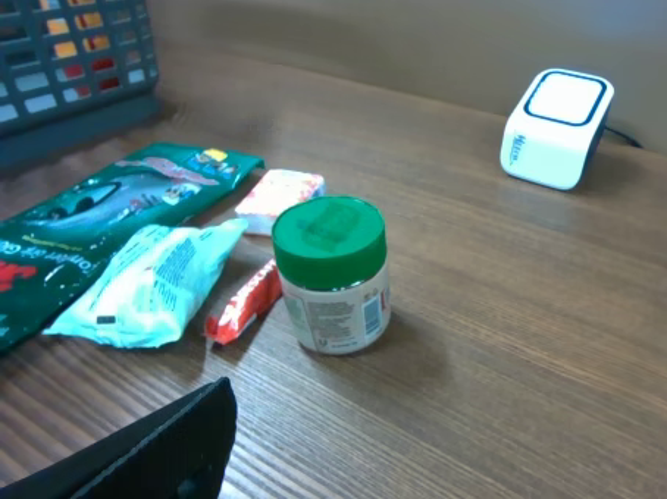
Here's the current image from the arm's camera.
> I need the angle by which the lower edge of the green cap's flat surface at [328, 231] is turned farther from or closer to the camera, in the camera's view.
Closer to the camera by 54°
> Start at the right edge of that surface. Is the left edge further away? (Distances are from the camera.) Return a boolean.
True
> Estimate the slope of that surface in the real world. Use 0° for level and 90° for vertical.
1°
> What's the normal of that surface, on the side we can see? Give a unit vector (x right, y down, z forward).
[-0.11, -0.78, -0.61]
